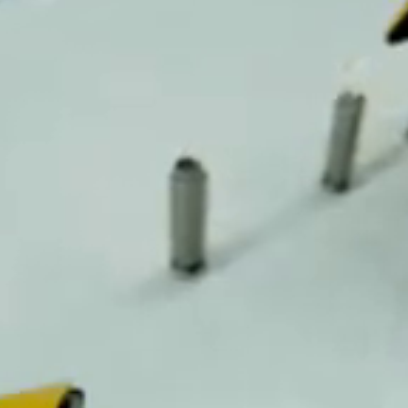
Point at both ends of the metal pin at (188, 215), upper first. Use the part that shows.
(188, 157) and (188, 273)

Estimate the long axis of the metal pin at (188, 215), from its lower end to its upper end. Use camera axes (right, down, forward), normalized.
[0.02, -0.75, -0.66]

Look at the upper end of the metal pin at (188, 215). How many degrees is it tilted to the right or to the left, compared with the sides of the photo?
0°

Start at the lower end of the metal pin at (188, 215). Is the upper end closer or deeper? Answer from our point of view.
Closer

